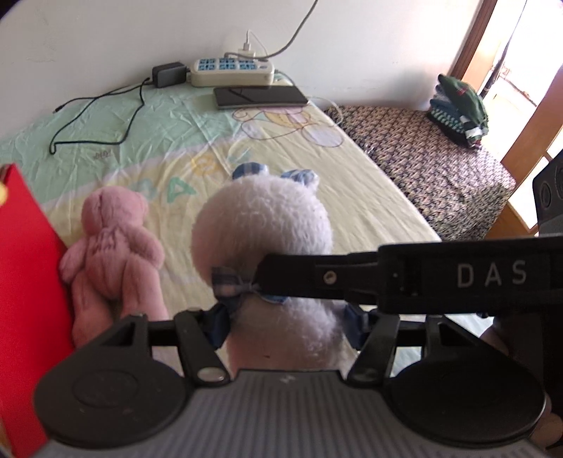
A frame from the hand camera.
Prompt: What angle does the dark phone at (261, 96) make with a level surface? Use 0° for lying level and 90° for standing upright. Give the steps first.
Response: Ends: right (308, 96); left (213, 98)
Axis, left to right (right, down, forward): [0.94, -0.16, 0.29]
Up: [0.15, -0.57, -0.81]
Result: 0 degrees

